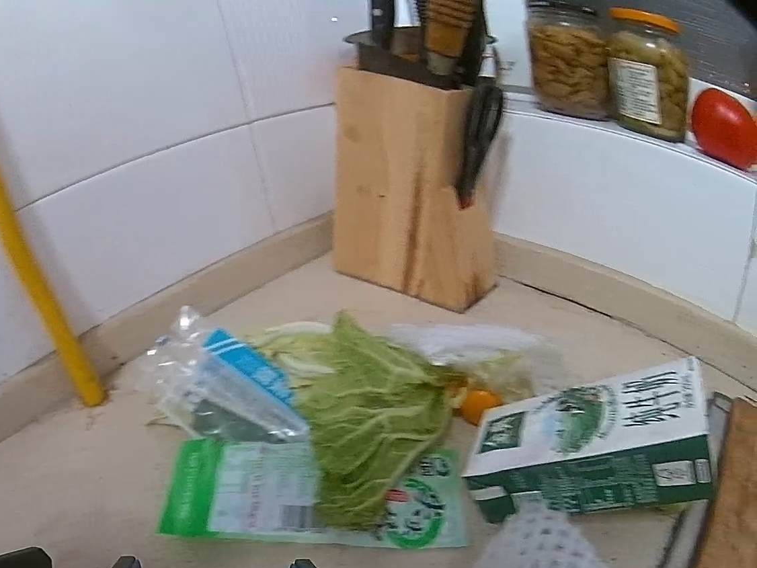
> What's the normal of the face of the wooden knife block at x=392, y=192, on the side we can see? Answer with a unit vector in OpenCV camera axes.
[-0.60, 0.38, -0.70]
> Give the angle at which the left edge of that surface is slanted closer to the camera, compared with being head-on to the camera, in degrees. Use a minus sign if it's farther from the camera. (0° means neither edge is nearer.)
-36
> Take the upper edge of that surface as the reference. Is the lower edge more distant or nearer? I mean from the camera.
more distant
